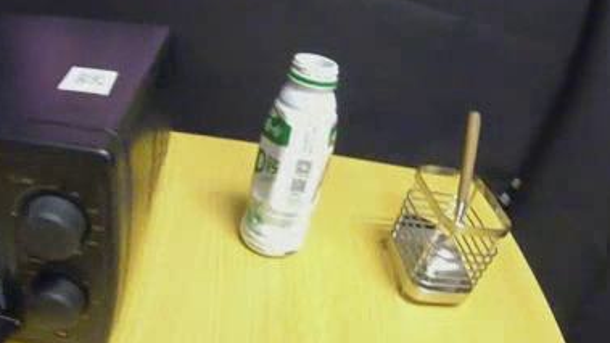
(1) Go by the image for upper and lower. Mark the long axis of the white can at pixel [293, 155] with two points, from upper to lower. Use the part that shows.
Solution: [314, 53] and [266, 255]
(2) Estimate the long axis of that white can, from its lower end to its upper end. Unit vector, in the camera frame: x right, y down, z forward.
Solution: [0.22, -0.89, -0.40]
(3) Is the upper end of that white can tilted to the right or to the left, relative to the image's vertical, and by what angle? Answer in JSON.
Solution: {"direction": "right", "degrees": 13}
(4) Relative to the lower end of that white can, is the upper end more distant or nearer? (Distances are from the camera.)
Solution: Nearer.
